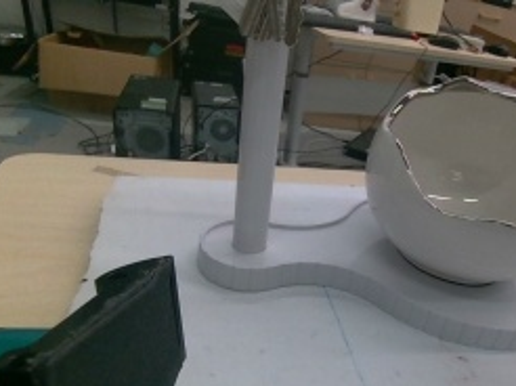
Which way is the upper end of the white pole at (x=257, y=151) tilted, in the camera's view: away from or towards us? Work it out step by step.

Ends: upper (x=265, y=40); lower (x=250, y=253)
Axis, lower to upper (right, down, forward): [0.07, -0.90, -0.42]
Result: towards

